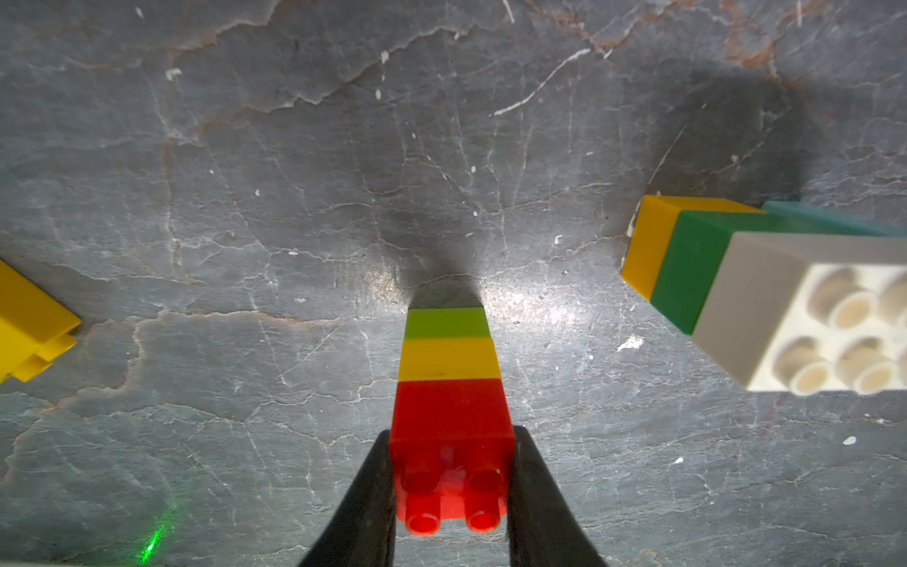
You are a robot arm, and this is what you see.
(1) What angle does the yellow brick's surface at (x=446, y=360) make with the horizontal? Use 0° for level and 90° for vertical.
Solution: 87°
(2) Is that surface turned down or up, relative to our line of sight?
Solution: up
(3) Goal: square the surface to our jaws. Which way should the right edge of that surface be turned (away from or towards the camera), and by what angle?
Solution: turn it towards the camera by 1°
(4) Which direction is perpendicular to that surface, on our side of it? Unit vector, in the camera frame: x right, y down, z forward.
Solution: (0.01, -0.86, -0.50)
